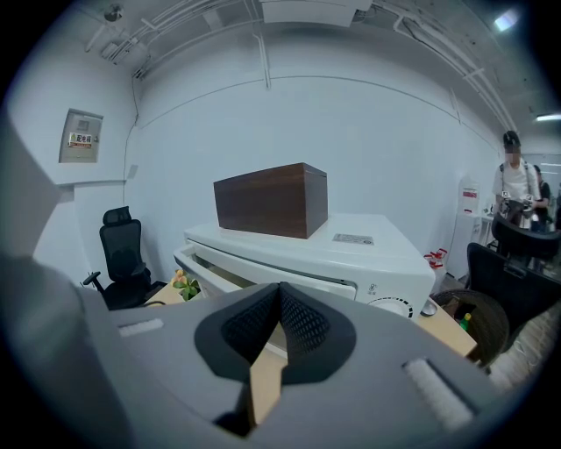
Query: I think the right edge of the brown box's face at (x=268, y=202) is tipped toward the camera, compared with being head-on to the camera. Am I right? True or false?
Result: true
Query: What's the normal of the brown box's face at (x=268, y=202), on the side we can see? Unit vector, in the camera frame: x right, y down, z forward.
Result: x=-0.53, y=0.21, z=-0.82
